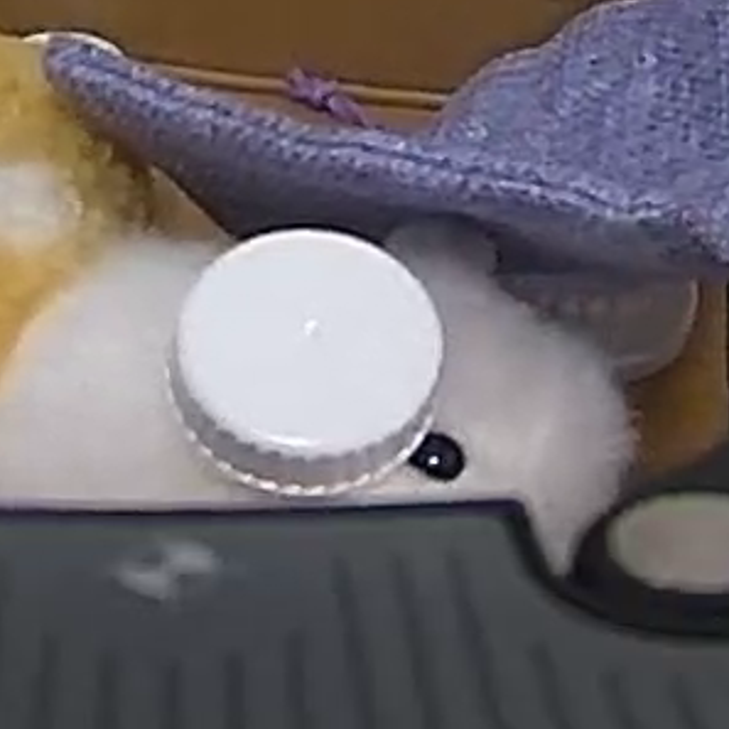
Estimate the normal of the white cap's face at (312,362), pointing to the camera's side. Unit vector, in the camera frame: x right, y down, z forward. x=0.08, y=-0.47, z=-0.88
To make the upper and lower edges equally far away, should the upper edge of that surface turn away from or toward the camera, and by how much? turn it toward the camera by 28 degrees
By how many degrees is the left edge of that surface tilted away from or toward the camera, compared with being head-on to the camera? toward by 4 degrees
